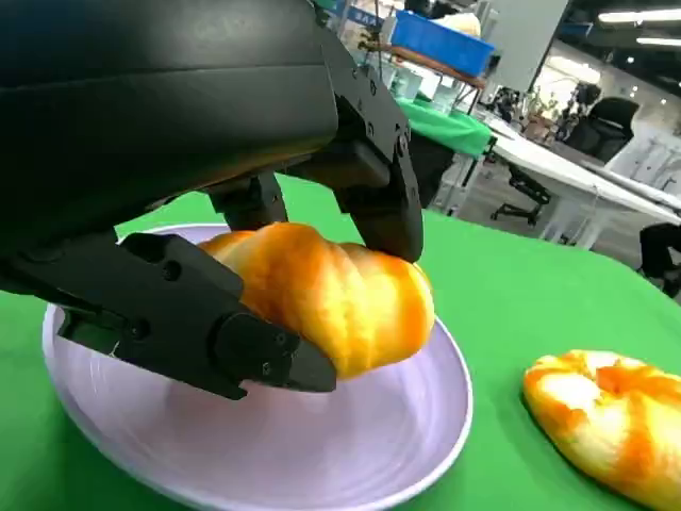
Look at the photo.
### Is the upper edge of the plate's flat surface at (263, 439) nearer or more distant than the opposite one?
more distant

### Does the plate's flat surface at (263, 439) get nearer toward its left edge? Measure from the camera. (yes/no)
yes

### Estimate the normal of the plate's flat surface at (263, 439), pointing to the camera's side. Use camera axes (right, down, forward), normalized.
(0.29, -0.86, -0.43)

